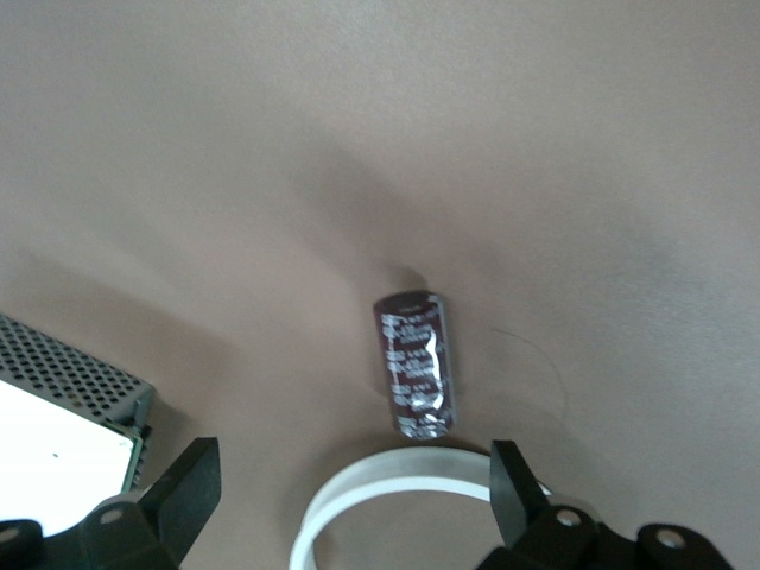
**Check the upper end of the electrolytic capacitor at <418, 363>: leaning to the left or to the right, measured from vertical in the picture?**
Left

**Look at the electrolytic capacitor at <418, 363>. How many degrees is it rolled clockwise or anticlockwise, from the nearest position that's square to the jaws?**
Anticlockwise by 8 deg

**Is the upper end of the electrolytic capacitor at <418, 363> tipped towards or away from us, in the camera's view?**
Towards

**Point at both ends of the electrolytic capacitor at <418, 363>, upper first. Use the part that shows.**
<407, 291> and <429, 439>

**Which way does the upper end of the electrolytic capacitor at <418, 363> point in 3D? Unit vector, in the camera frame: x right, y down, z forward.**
x=-0.15, y=-0.95, z=-0.27

